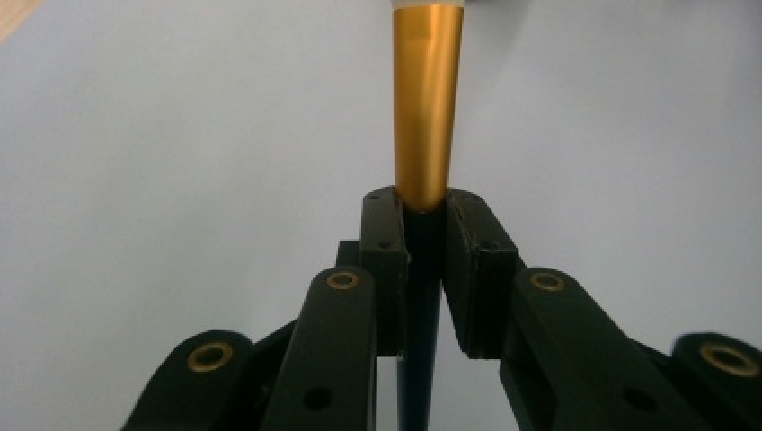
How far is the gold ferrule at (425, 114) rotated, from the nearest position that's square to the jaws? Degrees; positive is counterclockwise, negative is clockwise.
0

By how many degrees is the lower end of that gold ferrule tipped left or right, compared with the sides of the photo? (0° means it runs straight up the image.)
left by 3 degrees

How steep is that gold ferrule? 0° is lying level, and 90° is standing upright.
38 degrees

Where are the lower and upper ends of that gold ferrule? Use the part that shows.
(421, 211) and (430, 4)

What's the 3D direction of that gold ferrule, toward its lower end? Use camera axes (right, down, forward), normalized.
[-0.01, 0.93, 0.36]

